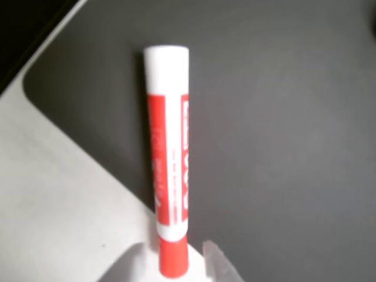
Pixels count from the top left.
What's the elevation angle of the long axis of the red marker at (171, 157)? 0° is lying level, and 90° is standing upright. 0°
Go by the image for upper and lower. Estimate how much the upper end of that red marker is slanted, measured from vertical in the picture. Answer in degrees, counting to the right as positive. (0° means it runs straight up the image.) -2
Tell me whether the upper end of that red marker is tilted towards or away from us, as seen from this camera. Towards us
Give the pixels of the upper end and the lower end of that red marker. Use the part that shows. (167, 45) and (174, 277)
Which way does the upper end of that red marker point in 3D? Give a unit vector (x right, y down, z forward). [0.00, -0.95, -0.30]
